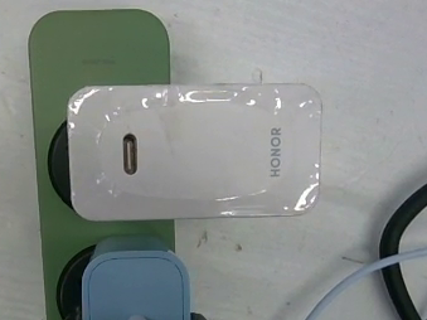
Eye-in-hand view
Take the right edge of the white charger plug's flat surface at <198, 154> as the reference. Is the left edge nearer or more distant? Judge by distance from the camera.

nearer

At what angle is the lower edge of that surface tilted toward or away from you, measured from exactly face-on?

toward by 4°

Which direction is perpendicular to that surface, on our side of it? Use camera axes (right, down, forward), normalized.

(0.19, -0.05, -0.98)

